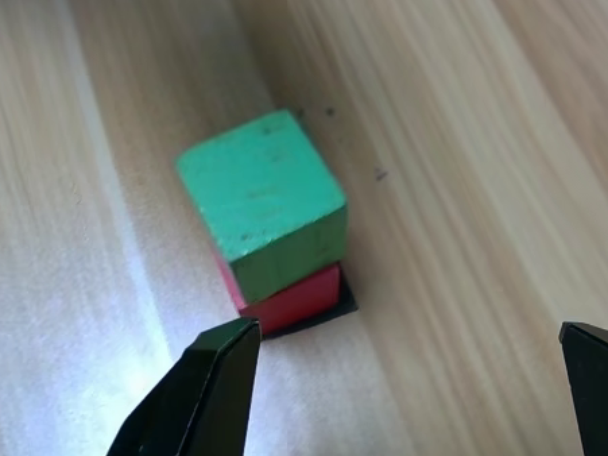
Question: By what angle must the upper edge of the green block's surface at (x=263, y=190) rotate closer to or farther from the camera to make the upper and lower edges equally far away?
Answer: Turn it closer to the camera by 33°.

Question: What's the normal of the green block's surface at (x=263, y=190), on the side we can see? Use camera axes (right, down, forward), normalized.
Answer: [-0.03, -0.49, -0.87]

